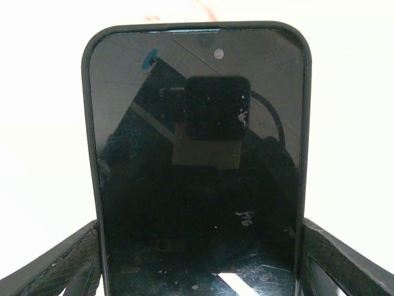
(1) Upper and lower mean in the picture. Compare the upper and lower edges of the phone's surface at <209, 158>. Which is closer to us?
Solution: upper
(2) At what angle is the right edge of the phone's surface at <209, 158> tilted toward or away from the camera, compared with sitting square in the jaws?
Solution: 1° toward
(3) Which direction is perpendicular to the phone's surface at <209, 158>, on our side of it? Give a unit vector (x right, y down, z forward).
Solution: [-0.03, 0.16, -0.99]
